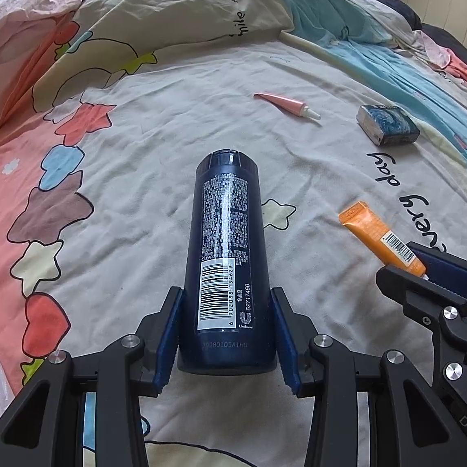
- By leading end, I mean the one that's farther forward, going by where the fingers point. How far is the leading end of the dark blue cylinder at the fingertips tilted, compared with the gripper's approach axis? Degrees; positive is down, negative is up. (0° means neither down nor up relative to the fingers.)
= -41
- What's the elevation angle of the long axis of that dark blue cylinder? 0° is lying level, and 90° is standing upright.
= 5 deg
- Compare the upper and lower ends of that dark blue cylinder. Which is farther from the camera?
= The upper end
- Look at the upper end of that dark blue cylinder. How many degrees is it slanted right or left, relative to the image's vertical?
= 0 deg
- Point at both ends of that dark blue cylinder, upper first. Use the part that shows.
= (227, 149) and (225, 374)
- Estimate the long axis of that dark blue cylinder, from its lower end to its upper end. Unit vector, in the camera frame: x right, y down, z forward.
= x=-0.01, y=-0.84, z=0.54
